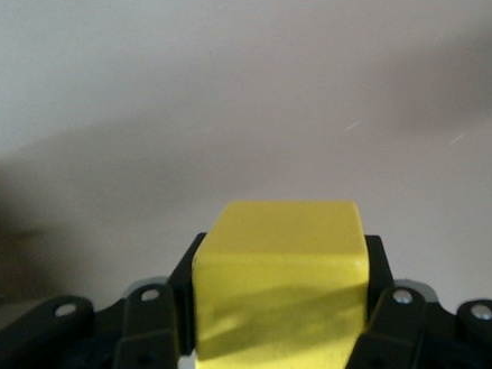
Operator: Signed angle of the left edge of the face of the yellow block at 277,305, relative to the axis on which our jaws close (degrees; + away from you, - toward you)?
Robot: 2
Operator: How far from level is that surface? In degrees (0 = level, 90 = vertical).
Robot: 18°
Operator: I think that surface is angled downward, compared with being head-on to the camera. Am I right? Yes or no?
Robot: yes
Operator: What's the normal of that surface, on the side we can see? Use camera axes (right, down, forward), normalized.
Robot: [-0.18, 0.28, -0.94]
